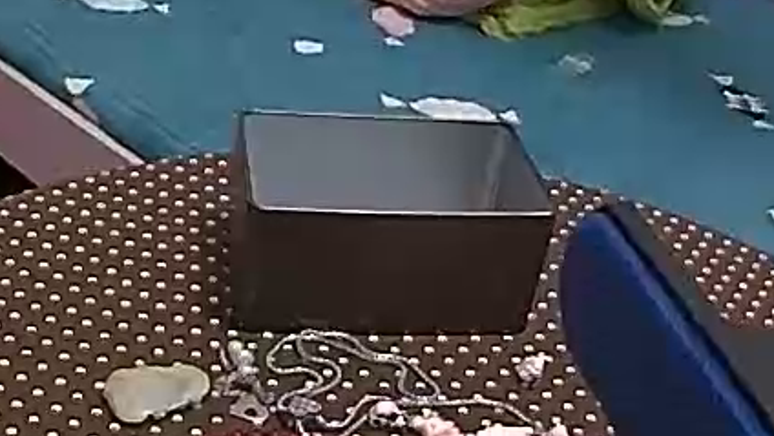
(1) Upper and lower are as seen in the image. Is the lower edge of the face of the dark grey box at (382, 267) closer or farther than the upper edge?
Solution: Farther.
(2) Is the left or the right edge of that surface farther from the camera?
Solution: The right edge.
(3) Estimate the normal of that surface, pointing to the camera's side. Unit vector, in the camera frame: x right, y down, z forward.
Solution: [0.17, 0.53, -0.83]
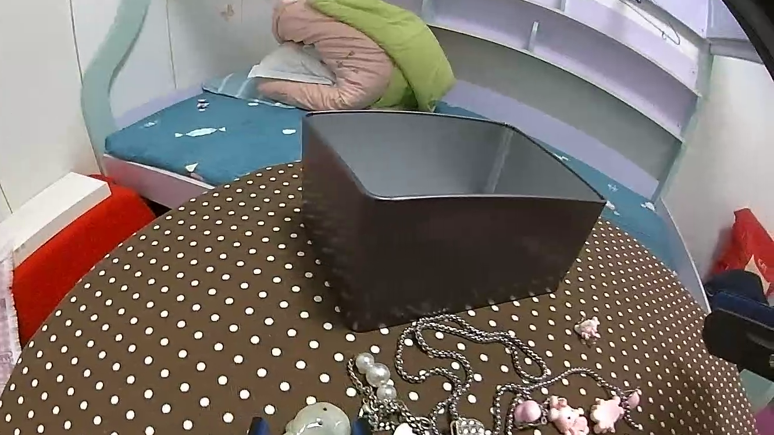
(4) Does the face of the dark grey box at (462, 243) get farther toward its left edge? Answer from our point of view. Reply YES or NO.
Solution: NO
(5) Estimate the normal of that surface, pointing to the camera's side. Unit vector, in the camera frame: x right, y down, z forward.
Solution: [0.39, 0.56, -0.73]
